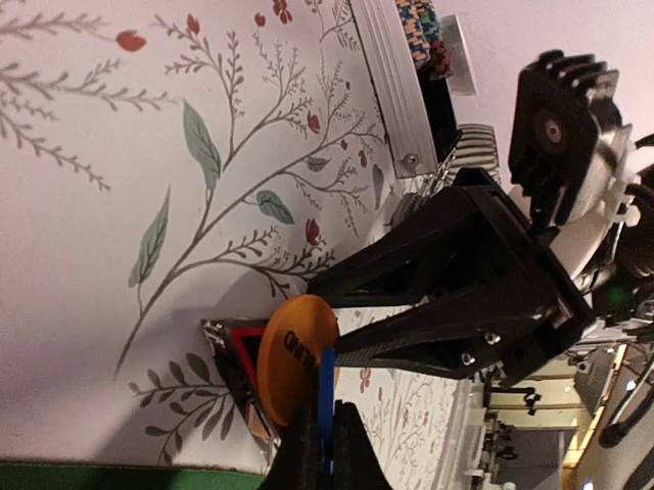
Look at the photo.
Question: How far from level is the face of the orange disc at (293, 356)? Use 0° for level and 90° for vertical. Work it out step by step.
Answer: Normal (right, down, forward): (0.82, -0.24, -0.52)
Up: (0.86, -0.07, -0.51)
Result: 10 degrees

